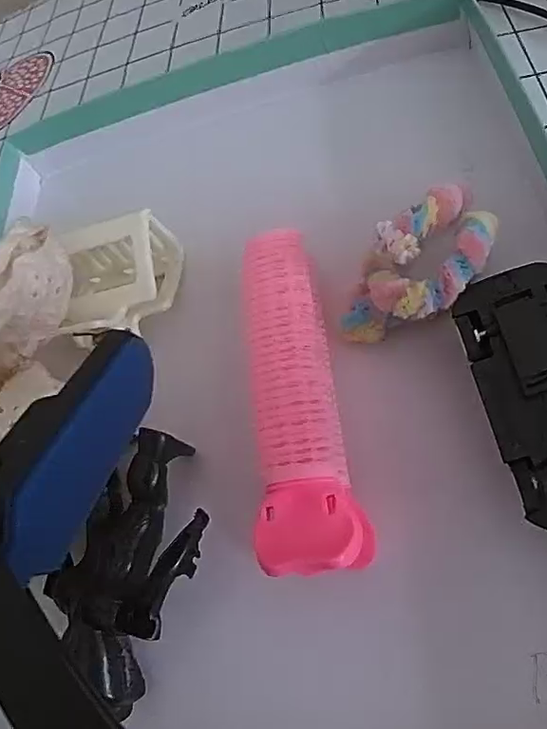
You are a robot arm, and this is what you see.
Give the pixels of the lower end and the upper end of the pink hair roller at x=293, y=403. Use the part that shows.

x=323, y=573 and x=271, y=230

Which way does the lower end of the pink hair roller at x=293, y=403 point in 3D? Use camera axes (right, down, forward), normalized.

[0.10, 0.91, -0.40]

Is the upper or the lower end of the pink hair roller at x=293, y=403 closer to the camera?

the lower end

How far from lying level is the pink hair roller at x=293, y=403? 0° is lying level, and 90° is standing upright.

2°

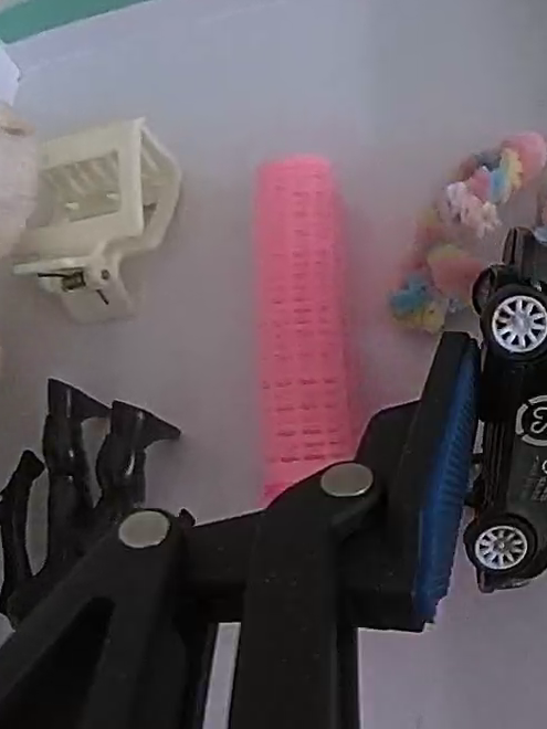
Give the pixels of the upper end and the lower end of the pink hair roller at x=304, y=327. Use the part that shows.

x=302, y=154 and x=317, y=499

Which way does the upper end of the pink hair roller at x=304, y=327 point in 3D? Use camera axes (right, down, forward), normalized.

[-0.01, -0.94, 0.33]

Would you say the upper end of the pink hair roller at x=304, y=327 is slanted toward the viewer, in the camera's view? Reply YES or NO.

NO

